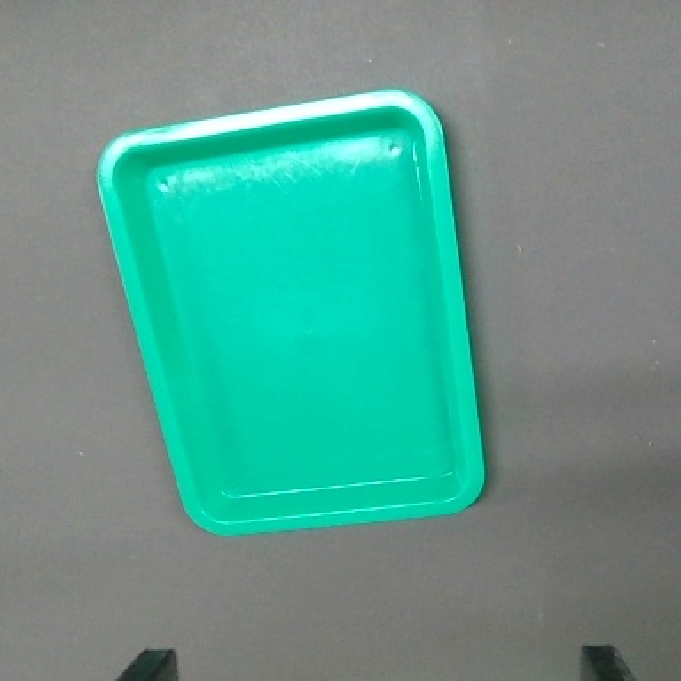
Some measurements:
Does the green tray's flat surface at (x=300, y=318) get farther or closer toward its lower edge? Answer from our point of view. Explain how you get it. Normal (right, down, forward): [-0.19, 0.19, -0.96]
Result: Farther
